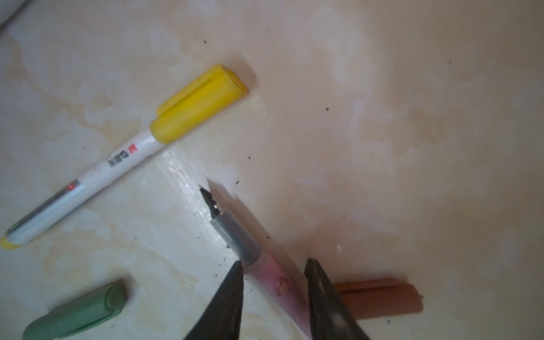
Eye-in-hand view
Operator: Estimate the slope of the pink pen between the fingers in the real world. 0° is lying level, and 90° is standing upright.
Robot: 3°.
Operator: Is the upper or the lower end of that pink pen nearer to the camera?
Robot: The upper end.
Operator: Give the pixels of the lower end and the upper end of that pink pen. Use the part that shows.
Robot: (316, 329) and (198, 190)
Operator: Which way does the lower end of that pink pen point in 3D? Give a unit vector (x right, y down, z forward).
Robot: [0.65, 0.76, 0.08]
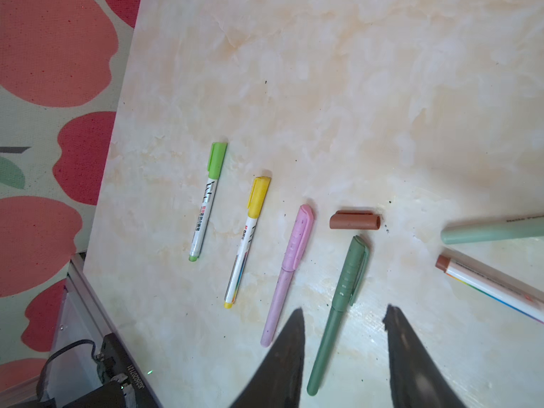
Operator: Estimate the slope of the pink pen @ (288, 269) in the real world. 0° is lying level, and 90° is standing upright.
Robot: 2°.
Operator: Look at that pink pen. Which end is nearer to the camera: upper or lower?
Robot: The upper end.
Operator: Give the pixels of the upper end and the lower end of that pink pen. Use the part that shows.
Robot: (309, 205) and (263, 346)
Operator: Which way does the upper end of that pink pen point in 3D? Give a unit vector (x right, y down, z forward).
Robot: [0.27, -0.91, -0.33]
